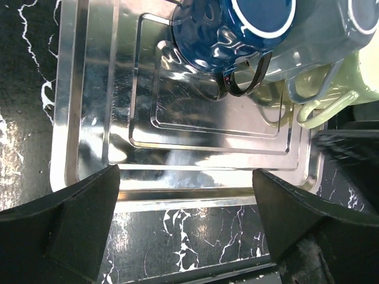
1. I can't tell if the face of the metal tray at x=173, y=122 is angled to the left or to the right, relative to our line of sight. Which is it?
right
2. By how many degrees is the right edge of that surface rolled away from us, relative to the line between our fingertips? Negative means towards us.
25
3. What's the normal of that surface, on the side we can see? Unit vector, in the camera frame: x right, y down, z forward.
x=0.43, y=0.05, z=-0.90
